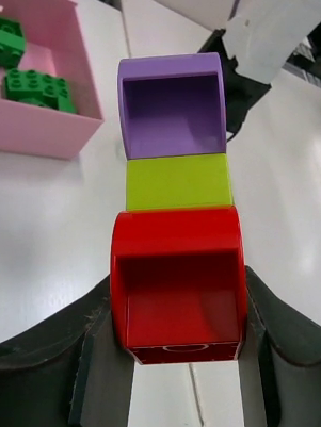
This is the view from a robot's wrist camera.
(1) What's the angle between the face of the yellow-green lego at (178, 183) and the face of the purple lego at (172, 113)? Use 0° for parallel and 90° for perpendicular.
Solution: 20 degrees
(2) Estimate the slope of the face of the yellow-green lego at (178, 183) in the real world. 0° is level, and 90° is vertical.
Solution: 39 degrees
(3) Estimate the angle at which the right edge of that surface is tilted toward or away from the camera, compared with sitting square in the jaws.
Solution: 1 degree away
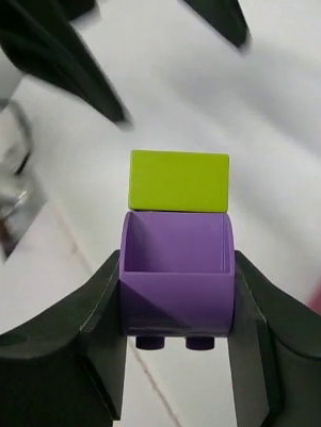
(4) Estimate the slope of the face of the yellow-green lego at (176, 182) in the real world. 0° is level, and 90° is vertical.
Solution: 41 degrees
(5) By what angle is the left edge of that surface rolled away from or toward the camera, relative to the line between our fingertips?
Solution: 2 degrees toward
